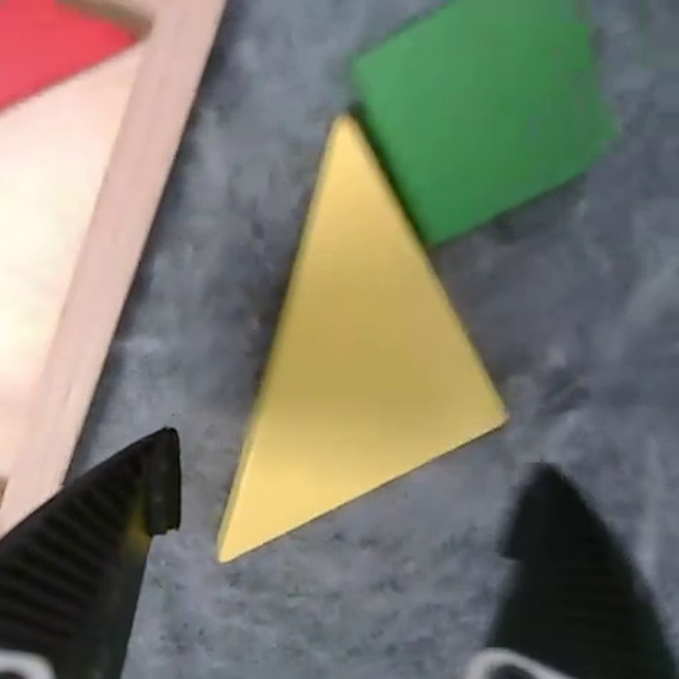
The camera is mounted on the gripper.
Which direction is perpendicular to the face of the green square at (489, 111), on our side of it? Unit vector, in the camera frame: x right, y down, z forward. x=0.22, y=0.29, z=-0.93
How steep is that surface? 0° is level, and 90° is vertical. 3°.
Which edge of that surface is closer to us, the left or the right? The left edge.
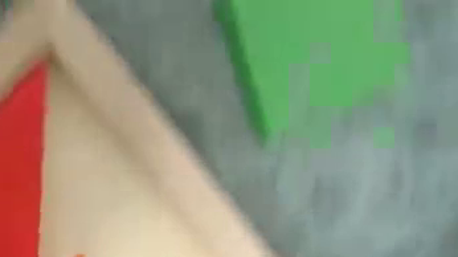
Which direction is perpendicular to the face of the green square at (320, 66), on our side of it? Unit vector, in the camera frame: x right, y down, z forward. x=0.37, y=0.16, z=-0.91
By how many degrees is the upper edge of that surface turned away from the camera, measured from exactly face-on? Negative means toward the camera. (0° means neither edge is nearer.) -6
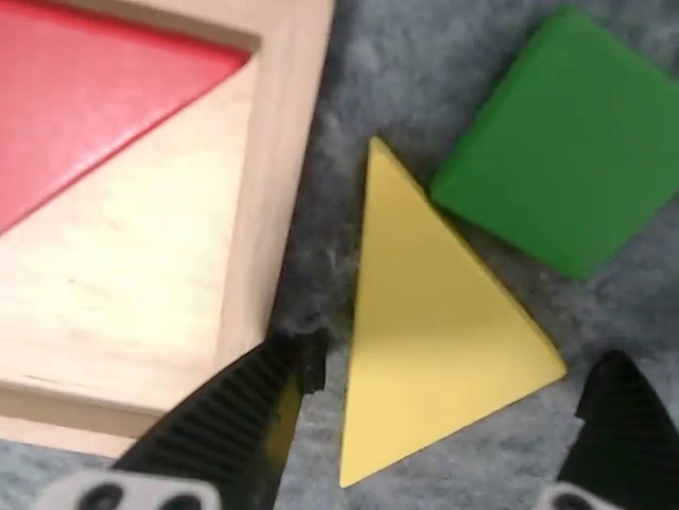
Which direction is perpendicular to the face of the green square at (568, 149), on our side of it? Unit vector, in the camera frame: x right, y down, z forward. x=-0.07, y=0.52, z=-0.85
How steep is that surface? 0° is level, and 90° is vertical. 1°.
